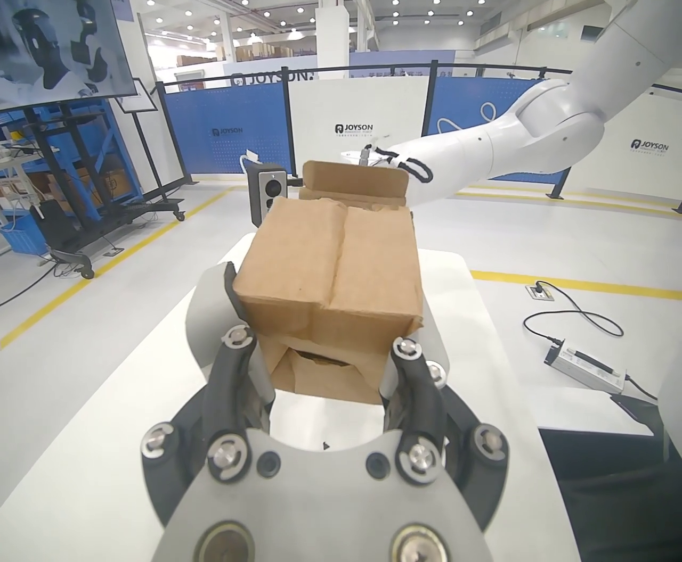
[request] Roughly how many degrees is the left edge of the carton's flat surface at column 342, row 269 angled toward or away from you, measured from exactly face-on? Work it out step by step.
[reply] Normal (right, down, forward): [0.06, -0.65, -0.76]
Result: 5° toward
